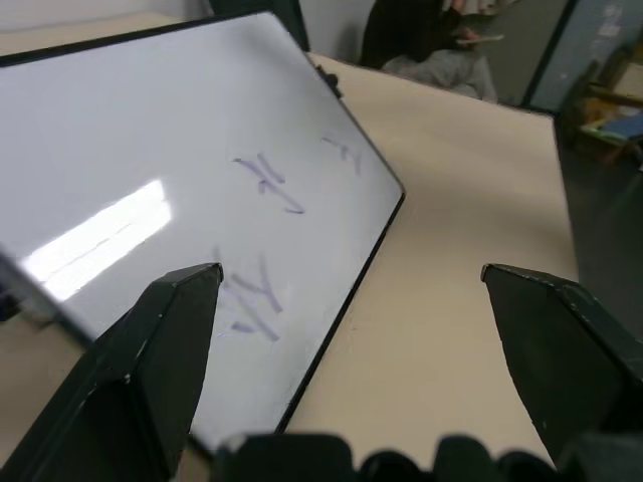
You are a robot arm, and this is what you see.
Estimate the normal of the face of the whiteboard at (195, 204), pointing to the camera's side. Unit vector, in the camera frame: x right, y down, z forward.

[0.69, -0.37, -0.63]

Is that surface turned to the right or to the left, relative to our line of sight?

to the right

